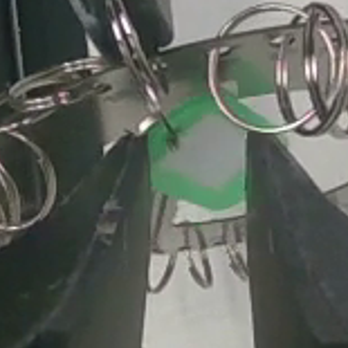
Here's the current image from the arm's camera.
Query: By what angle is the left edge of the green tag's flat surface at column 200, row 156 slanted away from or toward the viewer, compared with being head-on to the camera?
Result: 4° toward the viewer
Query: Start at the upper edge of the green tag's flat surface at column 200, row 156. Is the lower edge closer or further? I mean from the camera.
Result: further
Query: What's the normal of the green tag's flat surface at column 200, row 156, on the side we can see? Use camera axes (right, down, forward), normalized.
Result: x=0.02, y=0.74, z=-0.67
